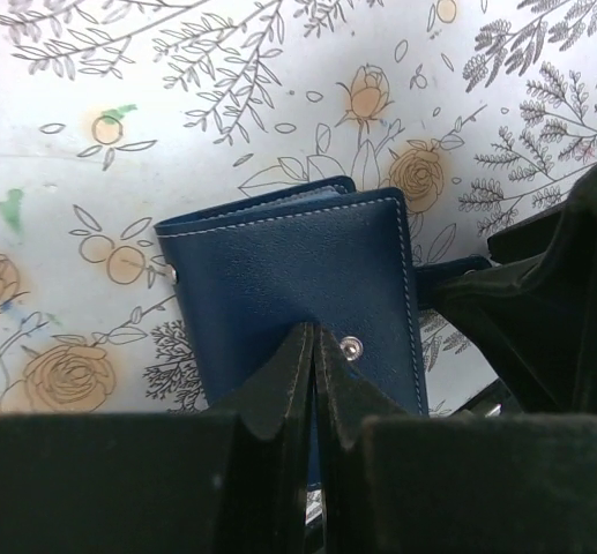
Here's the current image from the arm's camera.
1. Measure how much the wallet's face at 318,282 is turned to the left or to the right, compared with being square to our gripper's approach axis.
19° right
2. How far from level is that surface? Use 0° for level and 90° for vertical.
8°
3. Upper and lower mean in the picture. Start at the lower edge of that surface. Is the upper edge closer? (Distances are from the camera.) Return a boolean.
True
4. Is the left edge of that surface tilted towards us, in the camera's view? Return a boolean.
True
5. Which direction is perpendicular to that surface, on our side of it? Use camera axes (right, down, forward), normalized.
x=0.22, y=0.22, z=-0.95
